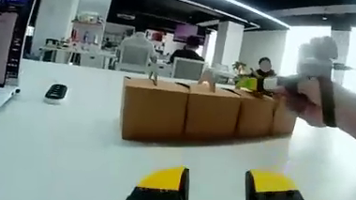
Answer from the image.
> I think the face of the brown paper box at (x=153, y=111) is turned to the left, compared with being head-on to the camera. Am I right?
No
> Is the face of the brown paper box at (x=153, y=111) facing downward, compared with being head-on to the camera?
Yes
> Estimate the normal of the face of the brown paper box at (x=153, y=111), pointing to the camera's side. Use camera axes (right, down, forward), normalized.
x=0.31, y=0.27, z=-0.91
